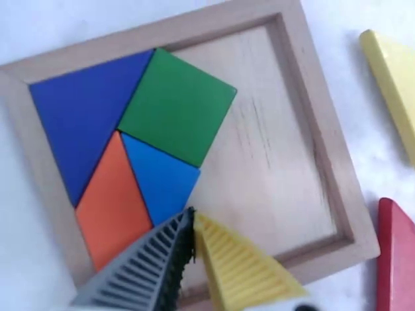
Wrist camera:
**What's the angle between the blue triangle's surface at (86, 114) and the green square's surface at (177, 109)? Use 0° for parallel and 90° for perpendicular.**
2 degrees

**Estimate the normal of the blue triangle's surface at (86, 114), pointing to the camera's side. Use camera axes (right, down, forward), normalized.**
[0.08, 0.02, -1.00]

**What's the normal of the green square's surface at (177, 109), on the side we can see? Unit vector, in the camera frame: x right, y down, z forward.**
[0.11, 0.02, -0.99]

